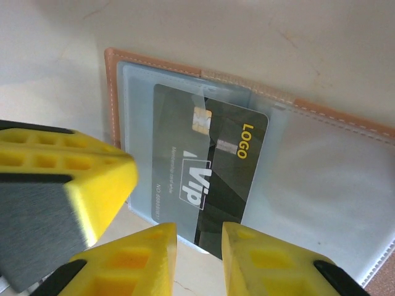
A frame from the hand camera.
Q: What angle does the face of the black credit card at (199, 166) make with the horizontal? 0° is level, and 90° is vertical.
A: 2°
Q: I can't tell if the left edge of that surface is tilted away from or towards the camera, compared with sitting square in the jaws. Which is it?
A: away from the camera
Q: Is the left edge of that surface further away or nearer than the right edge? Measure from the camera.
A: further away
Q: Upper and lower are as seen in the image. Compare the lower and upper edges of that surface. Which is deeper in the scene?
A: the lower edge
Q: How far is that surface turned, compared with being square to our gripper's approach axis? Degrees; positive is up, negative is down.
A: 2
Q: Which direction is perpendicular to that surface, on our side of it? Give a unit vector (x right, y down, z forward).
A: [-0.55, 0.35, -0.76]
